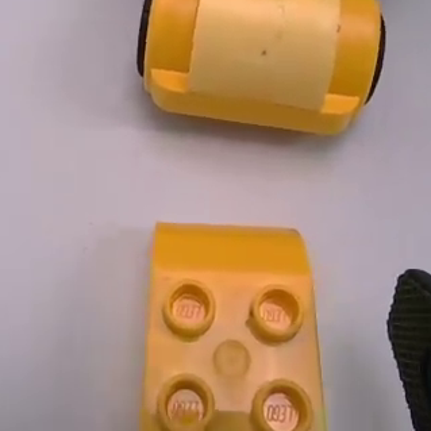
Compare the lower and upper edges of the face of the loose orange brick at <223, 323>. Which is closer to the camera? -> The lower edge
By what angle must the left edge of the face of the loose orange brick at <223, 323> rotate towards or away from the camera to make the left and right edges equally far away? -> Turn it 4 degrees away from the camera
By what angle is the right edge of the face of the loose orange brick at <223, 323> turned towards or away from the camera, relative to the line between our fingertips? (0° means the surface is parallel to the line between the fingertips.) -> 0 degrees
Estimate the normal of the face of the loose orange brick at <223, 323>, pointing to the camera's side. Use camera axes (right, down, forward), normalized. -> x=0.06, y=-0.36, z=-0.93
